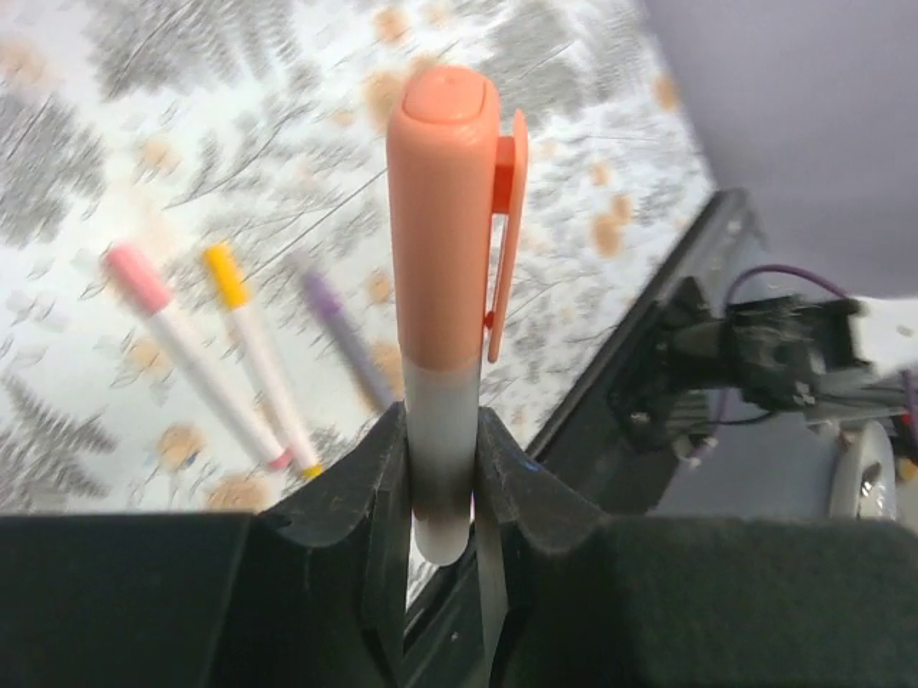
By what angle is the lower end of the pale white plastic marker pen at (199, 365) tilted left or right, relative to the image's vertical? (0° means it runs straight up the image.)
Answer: right by 37°
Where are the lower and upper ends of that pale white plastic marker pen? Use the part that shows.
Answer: (278, 472) and (113, 248)
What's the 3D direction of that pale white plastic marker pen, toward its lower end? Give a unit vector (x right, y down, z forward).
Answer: [0.47, 0.83, 0.31]
